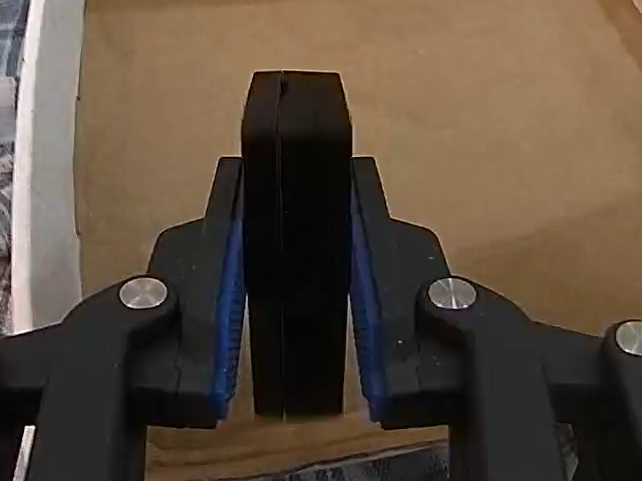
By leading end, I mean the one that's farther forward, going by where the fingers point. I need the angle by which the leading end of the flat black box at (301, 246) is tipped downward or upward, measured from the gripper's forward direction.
63° upward
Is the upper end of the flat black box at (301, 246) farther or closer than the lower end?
closer
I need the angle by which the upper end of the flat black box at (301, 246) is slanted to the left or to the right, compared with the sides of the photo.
2° to the right
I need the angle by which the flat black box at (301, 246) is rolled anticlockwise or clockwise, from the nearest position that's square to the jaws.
2° clockwise
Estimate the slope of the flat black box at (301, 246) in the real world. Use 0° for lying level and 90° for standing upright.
31°
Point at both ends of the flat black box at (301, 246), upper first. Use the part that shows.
(307, 71) and (294, 418)
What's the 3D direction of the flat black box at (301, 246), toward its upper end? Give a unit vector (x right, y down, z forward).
(0.04, -0.99, -0.17)
